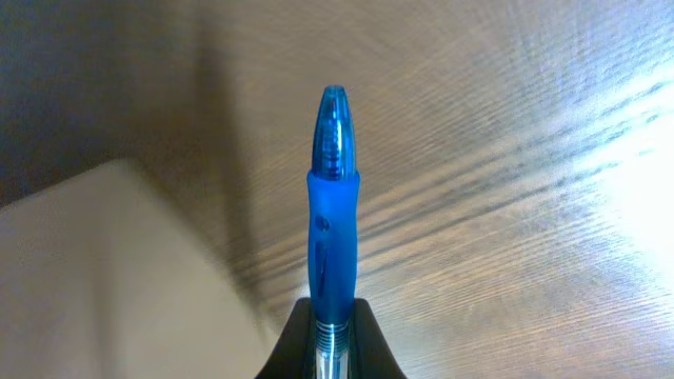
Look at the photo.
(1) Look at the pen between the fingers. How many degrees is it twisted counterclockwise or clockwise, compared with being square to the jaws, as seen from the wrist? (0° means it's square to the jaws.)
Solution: Clockwise by 1°
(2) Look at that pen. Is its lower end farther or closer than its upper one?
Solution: Farther
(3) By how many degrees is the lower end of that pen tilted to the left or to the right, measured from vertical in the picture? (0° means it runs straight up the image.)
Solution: To the left by 1°
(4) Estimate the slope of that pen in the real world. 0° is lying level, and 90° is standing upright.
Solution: 14°
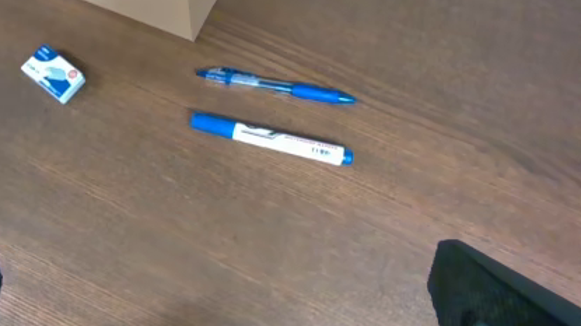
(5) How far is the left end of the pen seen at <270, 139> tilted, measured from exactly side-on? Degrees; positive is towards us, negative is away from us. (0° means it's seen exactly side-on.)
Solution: 2
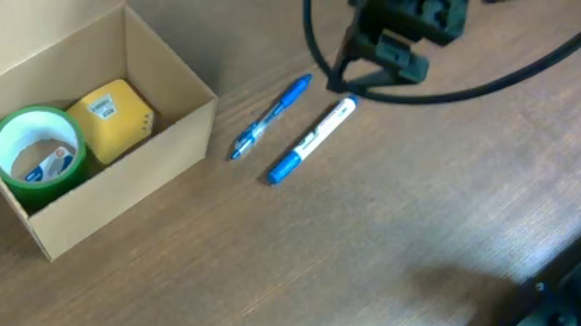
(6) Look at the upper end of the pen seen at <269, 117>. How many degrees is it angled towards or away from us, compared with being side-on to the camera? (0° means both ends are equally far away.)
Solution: Away from us by 35°
